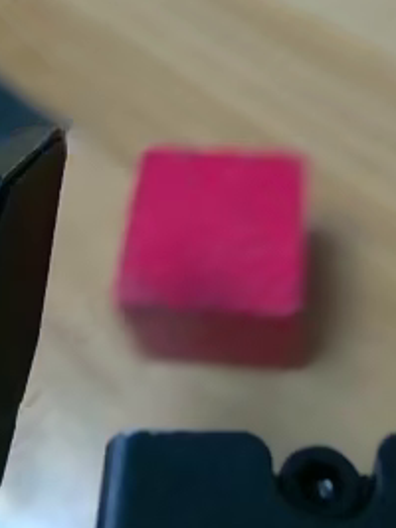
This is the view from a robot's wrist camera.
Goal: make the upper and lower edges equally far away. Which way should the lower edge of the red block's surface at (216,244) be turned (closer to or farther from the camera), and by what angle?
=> Turn it 27 degrees farther from the camera.
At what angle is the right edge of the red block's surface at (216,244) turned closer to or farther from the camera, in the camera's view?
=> 6 degrees closer to the camera.
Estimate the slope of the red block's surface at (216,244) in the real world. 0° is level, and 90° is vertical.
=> 1 degree.
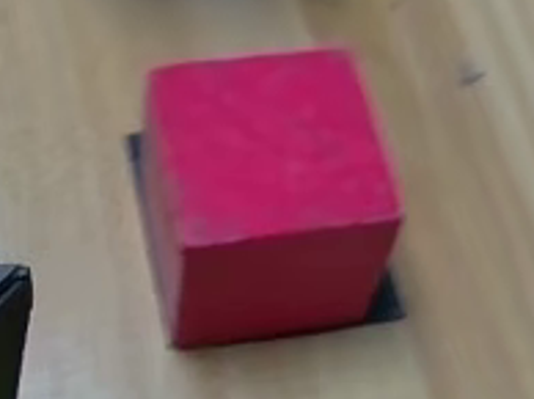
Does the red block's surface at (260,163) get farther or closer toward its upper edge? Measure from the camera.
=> Farther.
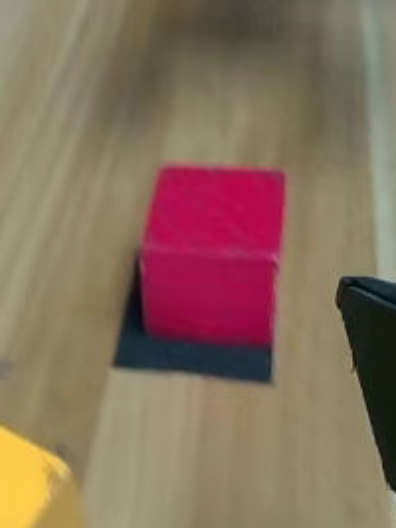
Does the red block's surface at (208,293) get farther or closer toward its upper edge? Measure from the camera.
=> Closer.
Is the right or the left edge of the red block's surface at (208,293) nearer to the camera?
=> The right edge.
